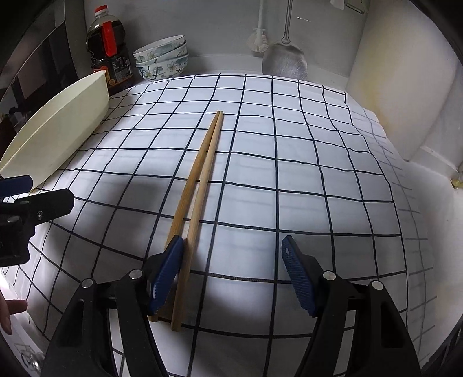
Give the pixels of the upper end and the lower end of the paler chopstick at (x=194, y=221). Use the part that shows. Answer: (x=223, y=112) and (x=175, y=330)
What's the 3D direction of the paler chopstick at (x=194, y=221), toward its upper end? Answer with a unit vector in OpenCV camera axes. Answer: x=0.10, y=-0.80, z=0.60
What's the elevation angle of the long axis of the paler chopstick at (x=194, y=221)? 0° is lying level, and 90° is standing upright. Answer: 0°.
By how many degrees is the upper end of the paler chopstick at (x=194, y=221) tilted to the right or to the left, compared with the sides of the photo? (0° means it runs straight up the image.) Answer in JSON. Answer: {"direction": "right", "degrees": 12}
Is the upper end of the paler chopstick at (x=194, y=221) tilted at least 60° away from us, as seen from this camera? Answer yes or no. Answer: No.
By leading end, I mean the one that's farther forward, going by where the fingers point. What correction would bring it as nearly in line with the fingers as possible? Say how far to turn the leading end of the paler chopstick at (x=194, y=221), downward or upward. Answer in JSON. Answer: {"turn": "down", "degrees": 41}
